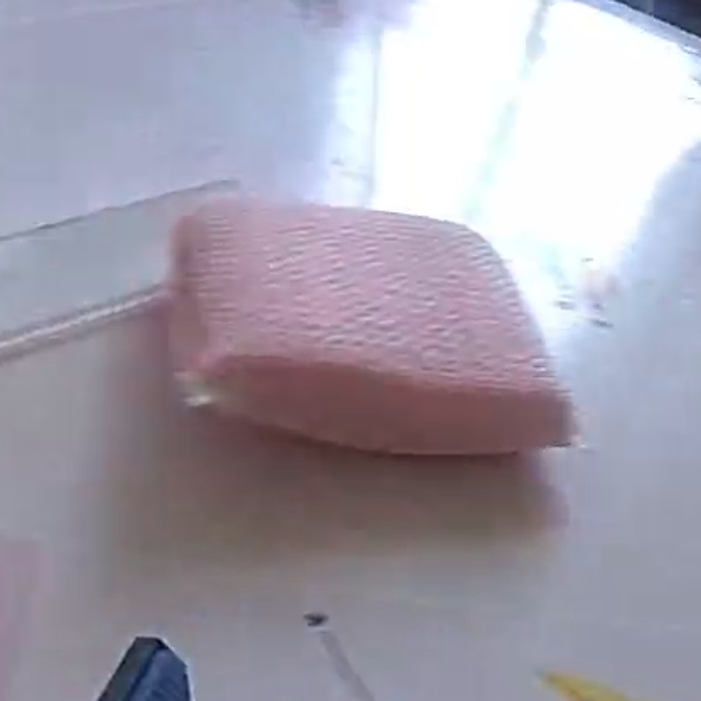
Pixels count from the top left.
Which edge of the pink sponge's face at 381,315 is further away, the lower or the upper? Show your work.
Normal (right, down, forward): [0.29, -0.75, -0.59]
Result: the upper edge

